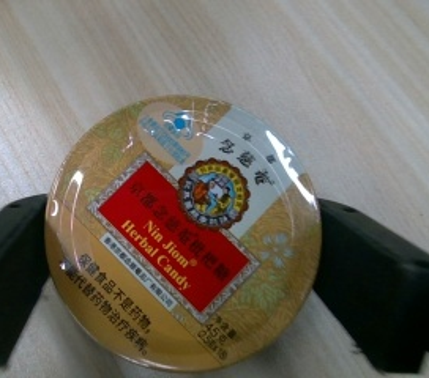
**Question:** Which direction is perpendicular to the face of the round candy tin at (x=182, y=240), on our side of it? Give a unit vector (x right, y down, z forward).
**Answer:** (0.21, -0.11, -0.97)

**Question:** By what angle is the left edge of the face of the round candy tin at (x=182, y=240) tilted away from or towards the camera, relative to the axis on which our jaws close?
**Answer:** 0 degrees.

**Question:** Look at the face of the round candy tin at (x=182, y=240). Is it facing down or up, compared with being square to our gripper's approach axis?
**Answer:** Up.

